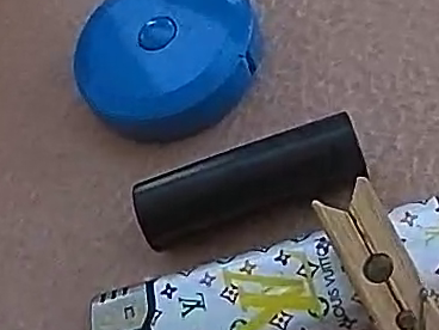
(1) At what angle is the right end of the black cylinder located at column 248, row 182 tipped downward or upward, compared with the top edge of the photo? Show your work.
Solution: Ends: right column 359, row 144; left column 137, row 221
Result: upward by 19 degrees
